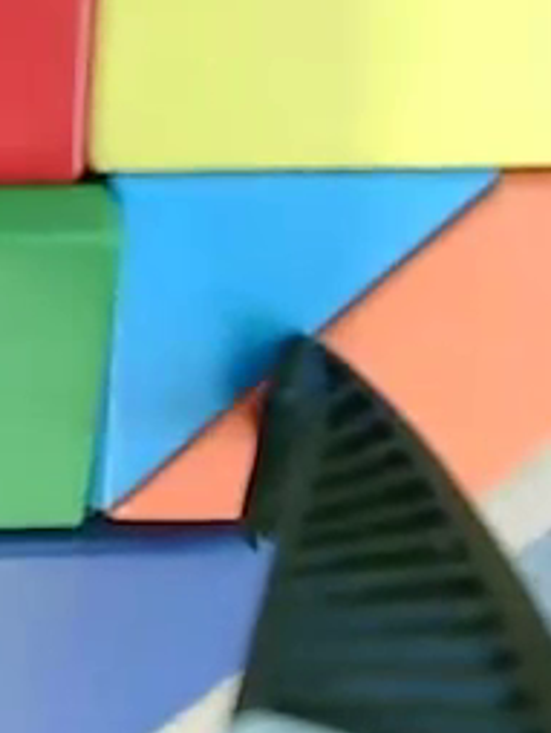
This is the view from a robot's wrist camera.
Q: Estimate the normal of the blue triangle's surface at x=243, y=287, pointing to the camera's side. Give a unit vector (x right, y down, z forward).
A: (0.33, 0.51, -0.79)
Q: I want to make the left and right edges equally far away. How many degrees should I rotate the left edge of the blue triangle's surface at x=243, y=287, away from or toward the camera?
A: Turn it 21 degrees away from the camera
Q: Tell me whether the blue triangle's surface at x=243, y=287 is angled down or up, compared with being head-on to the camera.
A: Down
